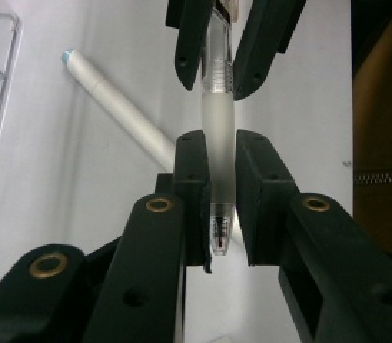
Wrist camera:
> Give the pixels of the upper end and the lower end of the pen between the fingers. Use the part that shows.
(215, 7) and (223, 255)
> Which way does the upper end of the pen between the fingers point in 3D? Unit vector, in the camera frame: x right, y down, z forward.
(-0.02, -0.99, 0.14)
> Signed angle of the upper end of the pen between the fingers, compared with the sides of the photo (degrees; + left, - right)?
2
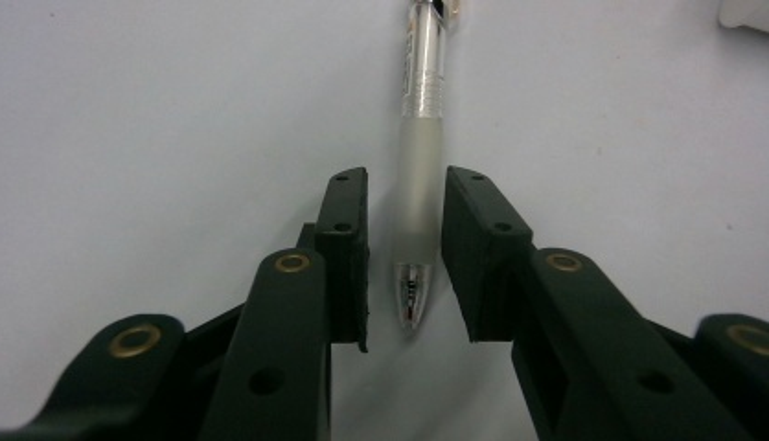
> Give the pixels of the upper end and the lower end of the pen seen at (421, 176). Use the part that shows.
(431, 0) and (411, 337)
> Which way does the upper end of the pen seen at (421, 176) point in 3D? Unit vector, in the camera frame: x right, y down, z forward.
(0.07, -0.98, 0.19)
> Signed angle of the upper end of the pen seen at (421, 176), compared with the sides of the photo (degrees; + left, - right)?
-3
